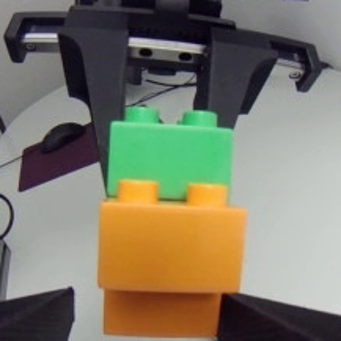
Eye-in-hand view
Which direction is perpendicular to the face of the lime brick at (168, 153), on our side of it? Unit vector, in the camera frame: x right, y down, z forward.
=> x=0.09, y=-0.05, z=-0.99
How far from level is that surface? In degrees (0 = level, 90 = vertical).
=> 59°.
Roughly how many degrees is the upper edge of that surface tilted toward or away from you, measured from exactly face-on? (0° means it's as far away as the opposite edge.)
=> Away from me by 6°.
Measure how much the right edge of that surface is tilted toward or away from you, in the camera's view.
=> Away from me by 5°.
